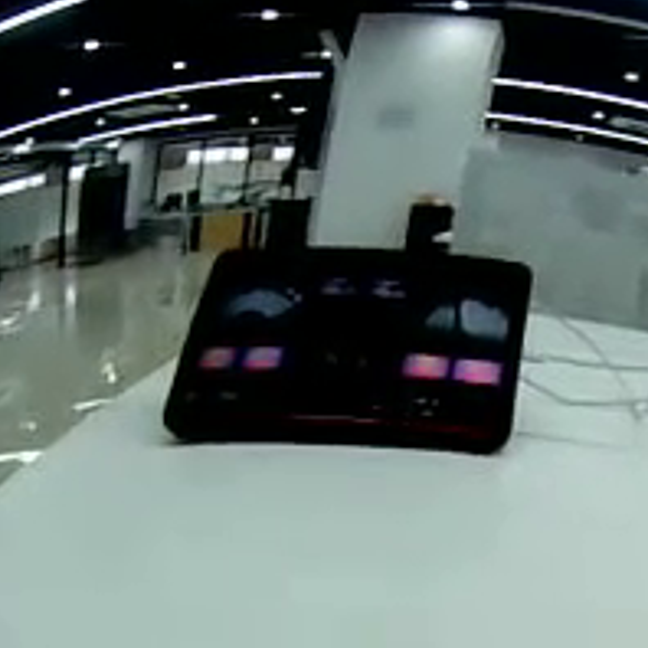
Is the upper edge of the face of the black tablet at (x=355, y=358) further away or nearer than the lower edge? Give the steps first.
Normal (right, down, forward): x=-0.14, y=-0.52, z=-0.84
Result: further away

